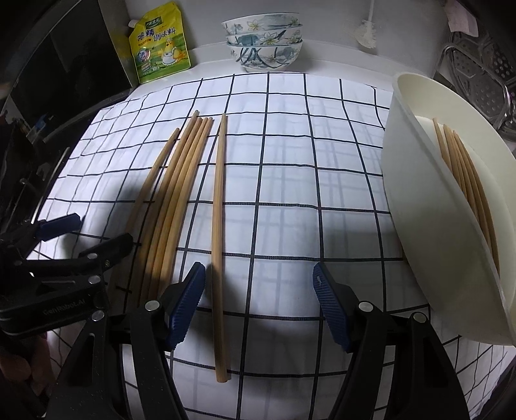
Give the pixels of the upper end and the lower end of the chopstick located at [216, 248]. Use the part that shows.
[224, 113] and [223, 382]

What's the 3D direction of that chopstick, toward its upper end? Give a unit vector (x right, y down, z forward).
x=-0.06, y=-0.88, z=0.48

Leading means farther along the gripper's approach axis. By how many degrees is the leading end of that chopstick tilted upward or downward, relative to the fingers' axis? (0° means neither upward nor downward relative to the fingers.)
Up by 49 degrees

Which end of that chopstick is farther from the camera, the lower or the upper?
Upper

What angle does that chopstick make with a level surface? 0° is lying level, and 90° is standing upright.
0 degrees

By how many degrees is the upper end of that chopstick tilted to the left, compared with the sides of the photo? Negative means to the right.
0

